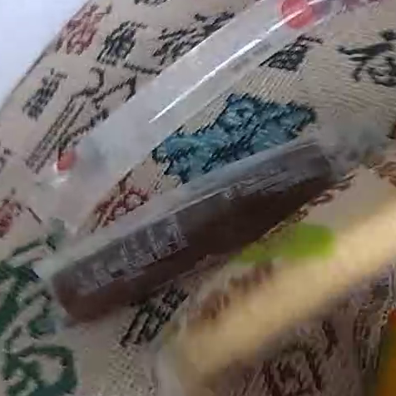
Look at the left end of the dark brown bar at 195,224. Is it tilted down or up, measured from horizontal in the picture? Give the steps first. Ends: left 58,304; right 338,154
Result: Down.
